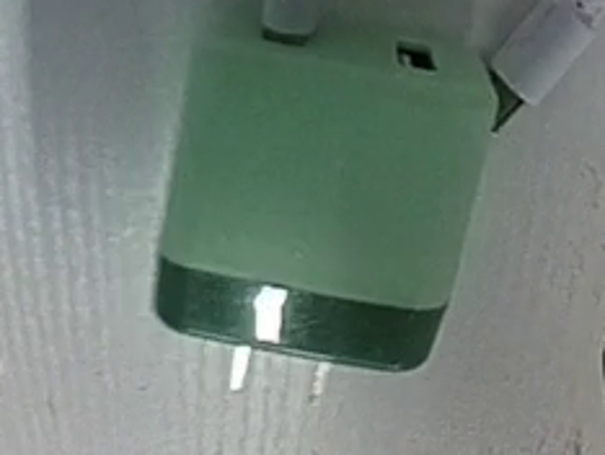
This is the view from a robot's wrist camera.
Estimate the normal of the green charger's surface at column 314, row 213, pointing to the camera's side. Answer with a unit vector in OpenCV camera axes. [-0.06, 0.46, -0.89]
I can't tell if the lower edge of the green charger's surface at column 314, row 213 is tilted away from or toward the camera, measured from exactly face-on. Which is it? Away.
